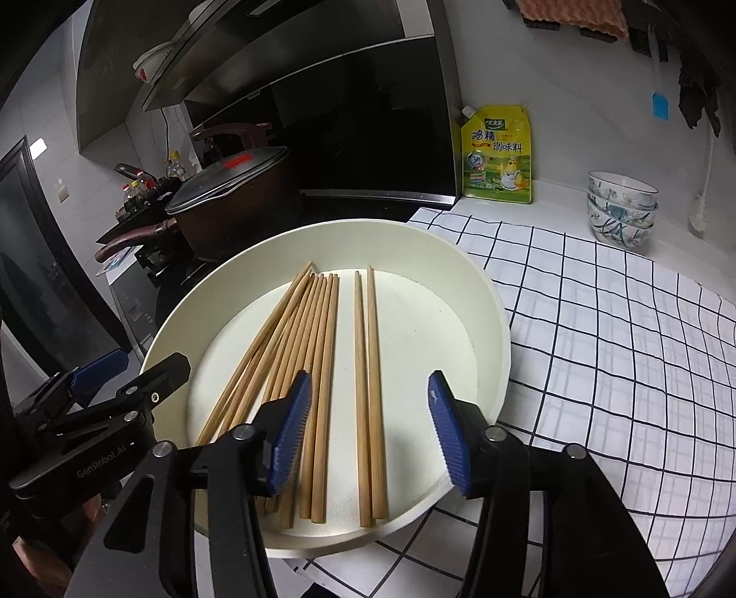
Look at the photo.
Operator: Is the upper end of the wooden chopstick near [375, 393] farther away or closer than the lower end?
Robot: Farther away
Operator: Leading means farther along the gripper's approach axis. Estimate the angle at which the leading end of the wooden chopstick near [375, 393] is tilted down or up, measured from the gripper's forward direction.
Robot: Up by 31°
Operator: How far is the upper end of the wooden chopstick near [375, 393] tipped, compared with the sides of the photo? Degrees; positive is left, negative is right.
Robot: 2
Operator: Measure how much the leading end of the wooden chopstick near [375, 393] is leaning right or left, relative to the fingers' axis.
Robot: Left by 2°
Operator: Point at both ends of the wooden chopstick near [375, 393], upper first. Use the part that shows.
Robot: [370, 266] and [379, 519]
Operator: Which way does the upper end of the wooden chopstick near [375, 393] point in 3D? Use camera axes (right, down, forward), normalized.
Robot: [-0.02, -0.67, 0.74]
